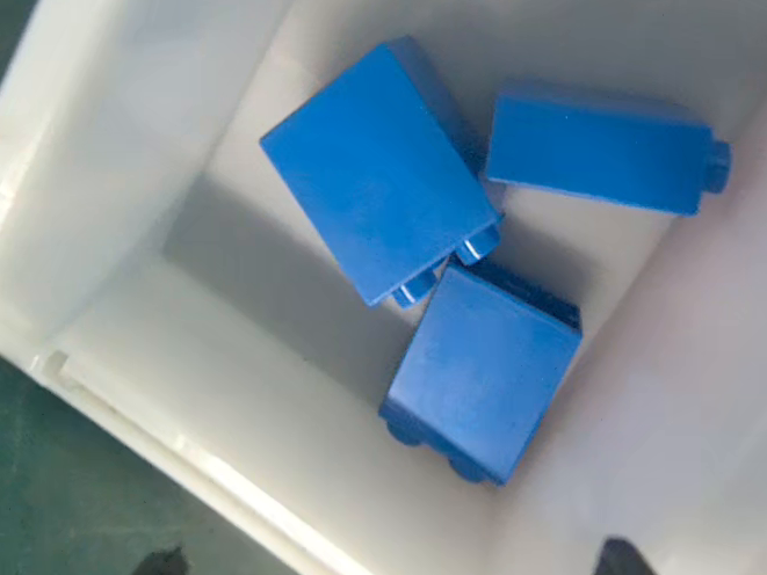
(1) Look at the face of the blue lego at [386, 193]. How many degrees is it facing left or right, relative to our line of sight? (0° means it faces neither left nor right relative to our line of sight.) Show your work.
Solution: Normal (right, down, forward): x=-0.17, y=0.26, z=-0.95
Result: Left by 10 degrees
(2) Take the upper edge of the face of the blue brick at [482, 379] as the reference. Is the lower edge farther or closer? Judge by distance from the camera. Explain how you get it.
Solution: Normal (right, down, forward): x=-0.15, y=0.35, z=-0.92
Result: Farther
